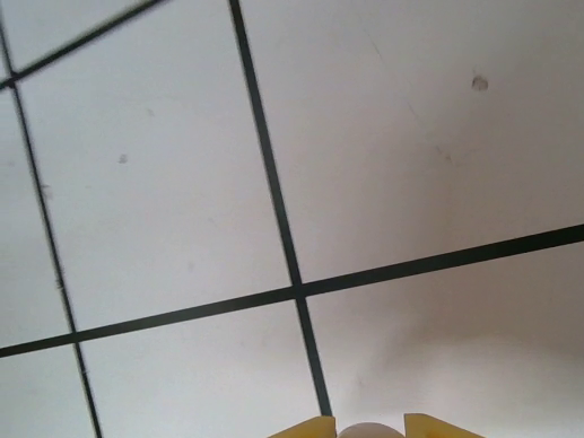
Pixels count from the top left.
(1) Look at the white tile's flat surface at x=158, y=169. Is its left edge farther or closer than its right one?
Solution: Farther.
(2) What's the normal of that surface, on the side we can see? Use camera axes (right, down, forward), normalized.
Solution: x=-0.48, y=-0.01, z=-0.87
